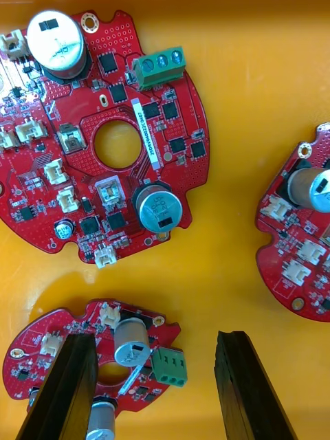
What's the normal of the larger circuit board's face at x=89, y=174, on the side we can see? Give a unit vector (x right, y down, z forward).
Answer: x=0.22, y=0.28, z=-0.93
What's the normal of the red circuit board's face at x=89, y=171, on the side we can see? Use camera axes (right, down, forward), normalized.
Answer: x=0.22, y=0.28, z=-0.93
